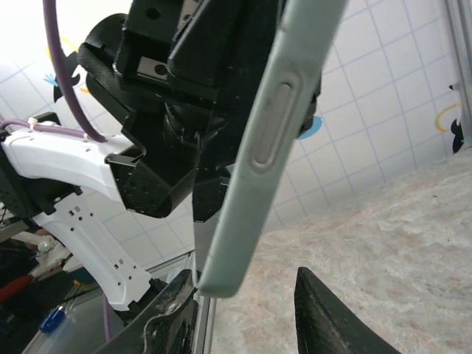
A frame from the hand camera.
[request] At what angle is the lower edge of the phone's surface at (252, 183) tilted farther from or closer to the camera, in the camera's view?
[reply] 23 degrees farther
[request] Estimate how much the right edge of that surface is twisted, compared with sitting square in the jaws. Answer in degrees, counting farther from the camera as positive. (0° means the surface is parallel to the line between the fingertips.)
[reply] -2
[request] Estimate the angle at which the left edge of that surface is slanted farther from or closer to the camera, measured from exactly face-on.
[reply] 0 degrees
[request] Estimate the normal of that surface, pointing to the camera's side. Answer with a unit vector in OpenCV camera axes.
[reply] (-0.06, 0.37, -0.93)
